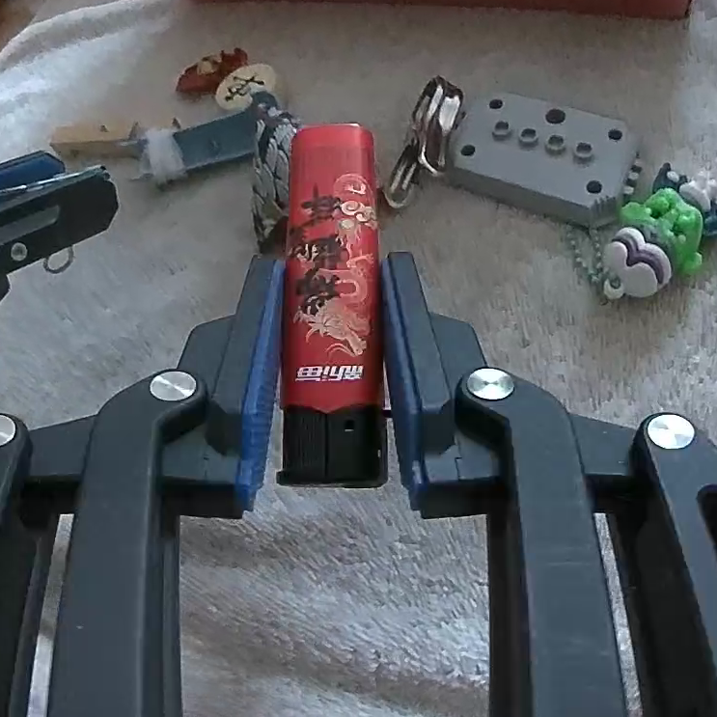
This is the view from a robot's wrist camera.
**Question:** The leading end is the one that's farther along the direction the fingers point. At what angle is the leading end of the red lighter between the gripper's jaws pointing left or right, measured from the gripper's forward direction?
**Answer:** 0°.

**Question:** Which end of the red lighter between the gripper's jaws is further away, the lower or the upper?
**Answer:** The upper end.

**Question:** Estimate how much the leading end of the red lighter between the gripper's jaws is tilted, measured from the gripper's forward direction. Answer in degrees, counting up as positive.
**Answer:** 33

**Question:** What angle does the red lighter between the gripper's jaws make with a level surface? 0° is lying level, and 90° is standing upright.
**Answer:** 2°.

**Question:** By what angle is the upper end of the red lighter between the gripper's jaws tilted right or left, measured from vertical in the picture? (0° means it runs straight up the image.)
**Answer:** 0°.

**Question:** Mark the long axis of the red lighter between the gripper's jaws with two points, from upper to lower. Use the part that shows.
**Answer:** (332,123) and (332,487)

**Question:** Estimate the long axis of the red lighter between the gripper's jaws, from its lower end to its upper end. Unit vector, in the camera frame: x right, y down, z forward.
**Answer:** x=-0.02, y=-0.94, z=0.33

